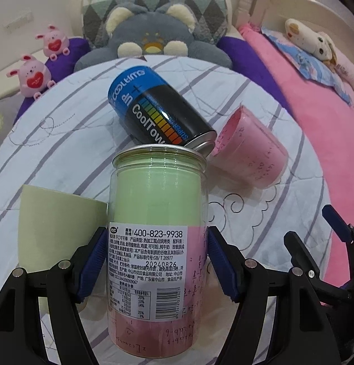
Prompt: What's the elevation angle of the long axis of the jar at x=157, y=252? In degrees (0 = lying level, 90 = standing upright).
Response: 2 deg

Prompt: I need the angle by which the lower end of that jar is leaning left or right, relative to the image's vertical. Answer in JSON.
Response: {"direction": "left", "degrees": 2}

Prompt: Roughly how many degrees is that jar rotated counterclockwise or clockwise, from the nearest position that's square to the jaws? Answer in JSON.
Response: {"direction": "clockwise", "degrees": 2}

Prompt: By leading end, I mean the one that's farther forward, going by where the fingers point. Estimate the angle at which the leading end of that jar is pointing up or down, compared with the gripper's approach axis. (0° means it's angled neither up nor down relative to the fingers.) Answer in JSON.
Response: {"direction": "up", "degrees": 60}

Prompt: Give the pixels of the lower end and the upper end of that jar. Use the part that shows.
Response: x=152, y=358 and x=161, y=144

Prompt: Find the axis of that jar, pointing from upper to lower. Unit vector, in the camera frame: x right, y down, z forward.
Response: x=-0.01, y=0.97, z=-0.26

